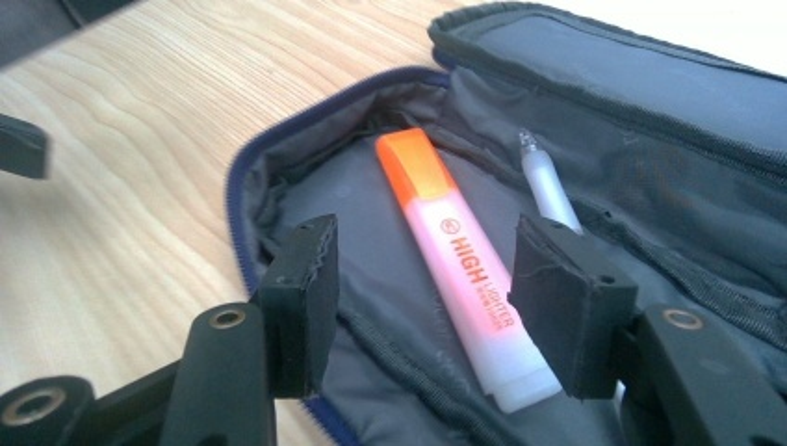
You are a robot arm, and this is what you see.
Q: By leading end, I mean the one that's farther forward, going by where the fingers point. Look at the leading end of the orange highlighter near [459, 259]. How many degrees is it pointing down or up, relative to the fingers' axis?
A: 37 degrees up
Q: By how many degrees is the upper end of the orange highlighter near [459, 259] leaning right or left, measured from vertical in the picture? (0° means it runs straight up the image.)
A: 25 degrees left
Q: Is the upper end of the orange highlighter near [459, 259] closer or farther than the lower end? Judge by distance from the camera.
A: Farther
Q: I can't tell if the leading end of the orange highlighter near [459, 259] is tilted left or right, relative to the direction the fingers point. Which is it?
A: Left
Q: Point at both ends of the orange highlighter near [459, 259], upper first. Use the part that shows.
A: [397, 128] and [526, 405]
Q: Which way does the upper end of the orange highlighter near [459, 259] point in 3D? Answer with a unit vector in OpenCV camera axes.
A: x=-0.30, y=-0.78, z=0.56
